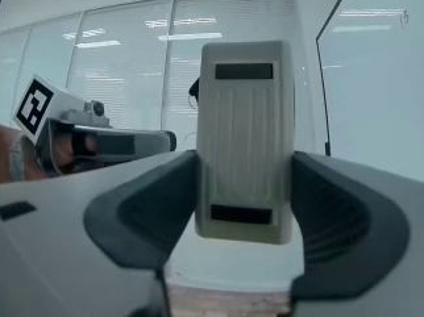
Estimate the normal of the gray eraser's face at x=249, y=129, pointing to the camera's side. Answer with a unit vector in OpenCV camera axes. x=-0.30, y=0.18, z=-0.94
